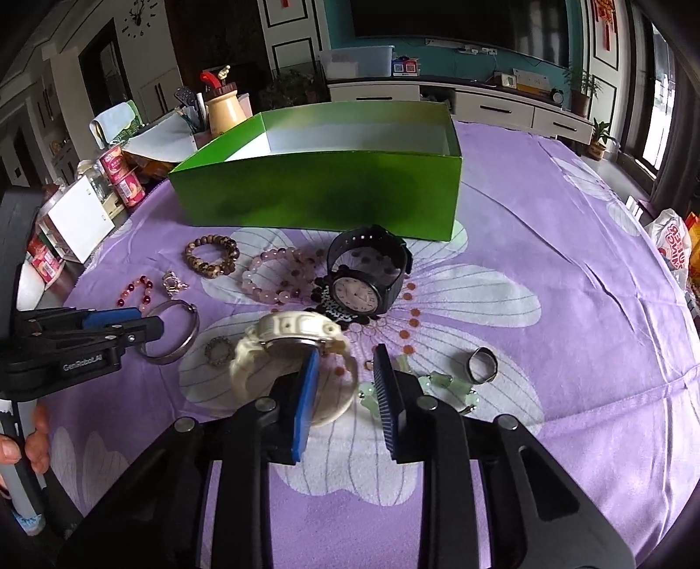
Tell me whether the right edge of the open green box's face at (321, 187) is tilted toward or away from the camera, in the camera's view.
toward
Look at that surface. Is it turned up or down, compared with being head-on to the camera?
down
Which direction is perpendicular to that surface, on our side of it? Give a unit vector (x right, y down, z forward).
x=-0.25, y=0.76, z=-0.60
